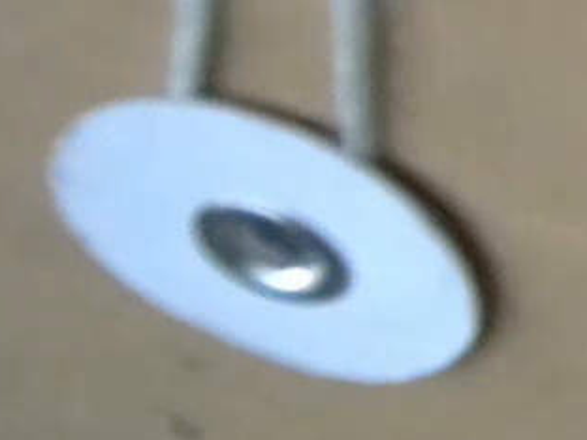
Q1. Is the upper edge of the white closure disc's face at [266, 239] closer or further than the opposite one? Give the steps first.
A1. Normal (right, down, forward): x=-0.54, y=0.72, z=-0.43
Result: closer

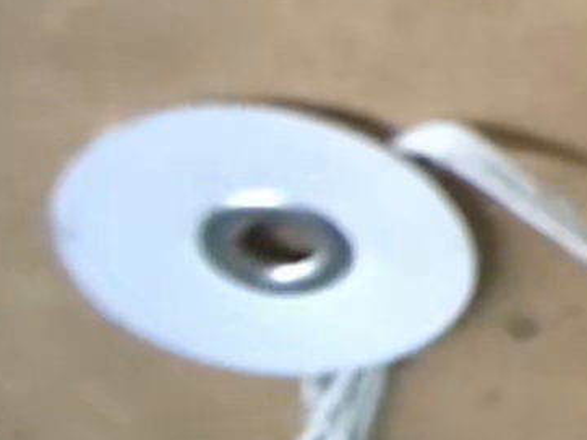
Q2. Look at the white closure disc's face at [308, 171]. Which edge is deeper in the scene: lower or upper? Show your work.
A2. Normal (right, down, forward): x=-0.34, y=0.67, z=-0.66
Result: the lower edge

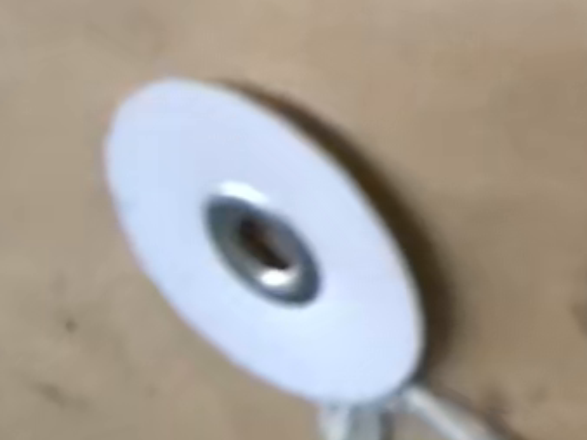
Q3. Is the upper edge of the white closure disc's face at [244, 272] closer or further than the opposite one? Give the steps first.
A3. Normal (right, down, forward): x=-0.55, y=0.60, z=-0.57
Result: closer

